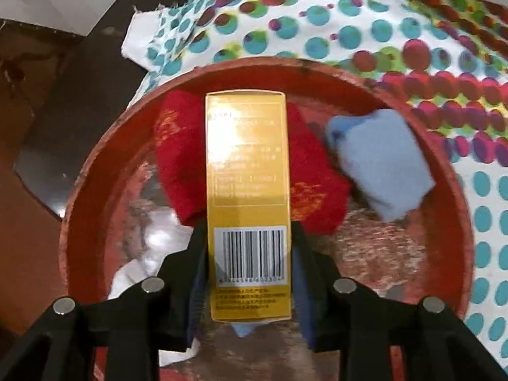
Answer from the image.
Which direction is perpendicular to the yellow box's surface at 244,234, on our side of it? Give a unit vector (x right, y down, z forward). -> (0.12, -0.15, -0.98)
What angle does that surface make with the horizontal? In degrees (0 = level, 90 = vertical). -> 13°.
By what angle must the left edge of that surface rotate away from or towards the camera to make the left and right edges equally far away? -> Turn it 5° away from the camera.
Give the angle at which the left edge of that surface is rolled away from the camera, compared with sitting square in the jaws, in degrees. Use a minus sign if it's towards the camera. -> -5
